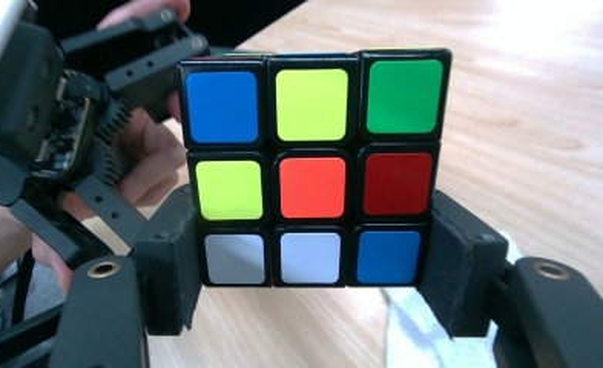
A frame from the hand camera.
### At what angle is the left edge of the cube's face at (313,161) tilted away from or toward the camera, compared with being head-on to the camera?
Toward the camera by 3 deg

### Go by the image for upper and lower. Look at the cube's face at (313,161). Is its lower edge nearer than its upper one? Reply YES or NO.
NO

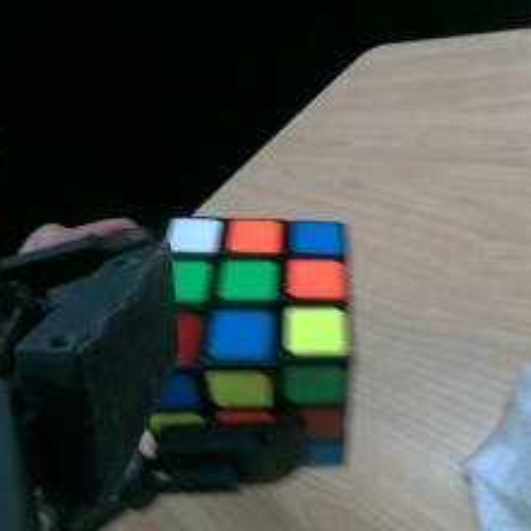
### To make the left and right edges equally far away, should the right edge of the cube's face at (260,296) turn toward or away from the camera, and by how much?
Turn it away from the camera by 6 deg

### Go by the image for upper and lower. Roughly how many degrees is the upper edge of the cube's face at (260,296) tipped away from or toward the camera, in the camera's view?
Away from the camera by 40 deg

